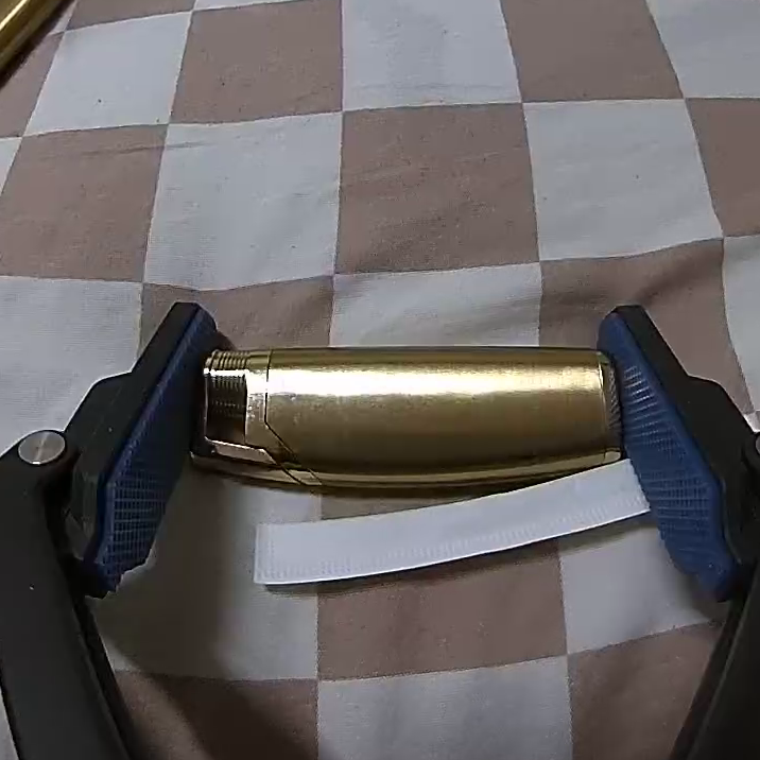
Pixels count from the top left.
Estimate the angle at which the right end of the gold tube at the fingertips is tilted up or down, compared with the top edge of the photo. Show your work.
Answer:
Ends: right (618,411); left (195,415)
Result: 0 deg.
